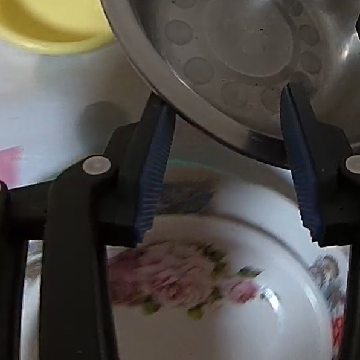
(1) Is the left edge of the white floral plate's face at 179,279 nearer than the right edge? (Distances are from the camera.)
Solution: yes
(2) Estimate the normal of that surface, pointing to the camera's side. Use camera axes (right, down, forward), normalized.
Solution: x=0.28, y=-0.03, z=-0.96
